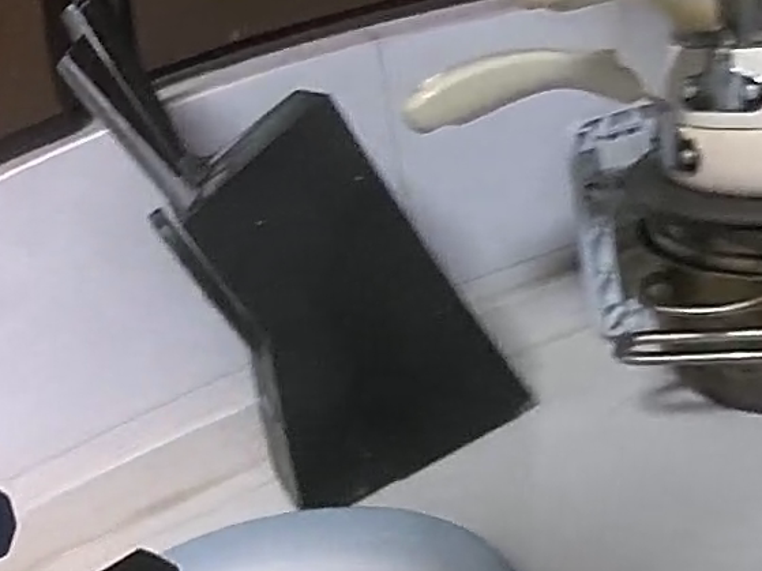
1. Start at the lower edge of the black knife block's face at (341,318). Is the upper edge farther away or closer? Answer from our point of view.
closer
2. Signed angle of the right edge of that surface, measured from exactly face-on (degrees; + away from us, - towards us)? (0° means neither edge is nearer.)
17
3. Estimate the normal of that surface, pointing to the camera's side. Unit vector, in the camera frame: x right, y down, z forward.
x=0.32, y=0.26, z=-0.91
